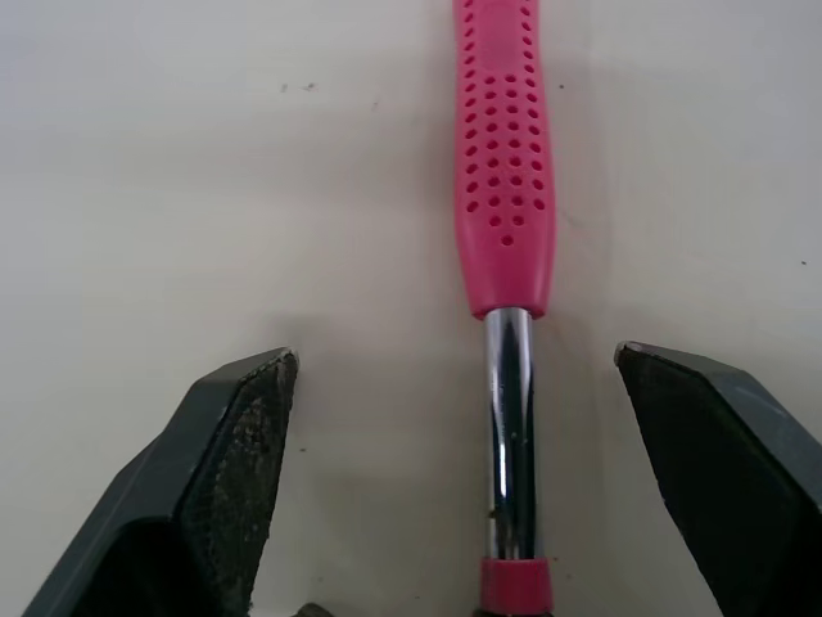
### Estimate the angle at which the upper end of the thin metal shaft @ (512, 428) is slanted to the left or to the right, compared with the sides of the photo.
1° to the left

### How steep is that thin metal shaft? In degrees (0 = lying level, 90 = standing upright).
0°

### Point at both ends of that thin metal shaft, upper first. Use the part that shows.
(509, 309) and (514, 559)

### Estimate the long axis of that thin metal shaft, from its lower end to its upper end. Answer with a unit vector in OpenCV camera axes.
[0.04, -0.95, 0.32]

